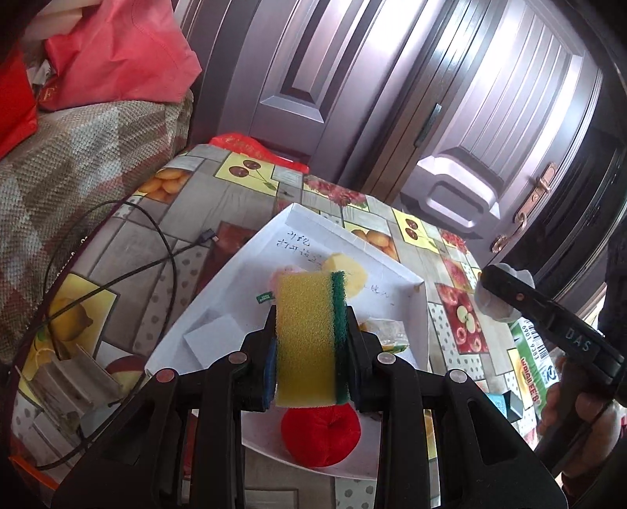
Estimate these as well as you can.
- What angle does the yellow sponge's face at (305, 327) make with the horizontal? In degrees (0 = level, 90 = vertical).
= 30 deg
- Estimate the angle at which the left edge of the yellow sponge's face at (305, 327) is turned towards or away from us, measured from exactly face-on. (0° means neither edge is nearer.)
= Away by 2 deg
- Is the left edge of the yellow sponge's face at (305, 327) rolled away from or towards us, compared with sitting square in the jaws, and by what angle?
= Away by 2 deg
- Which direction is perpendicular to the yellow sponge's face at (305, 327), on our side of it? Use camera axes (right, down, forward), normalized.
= x=0.00, y=-0.43, z=-0.91
